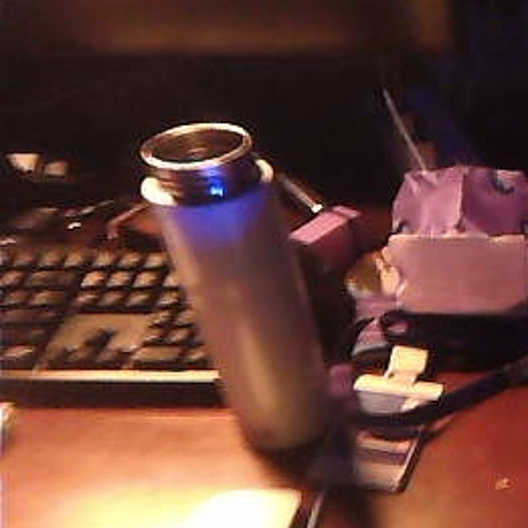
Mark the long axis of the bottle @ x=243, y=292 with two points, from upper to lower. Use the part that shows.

x=183, y=125 and x=298, y=445

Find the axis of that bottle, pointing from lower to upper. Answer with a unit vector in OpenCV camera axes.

[-0.23, -0.85, -0.47]

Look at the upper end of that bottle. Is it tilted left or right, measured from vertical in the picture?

Left.

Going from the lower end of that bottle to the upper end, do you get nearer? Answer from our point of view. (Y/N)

Y

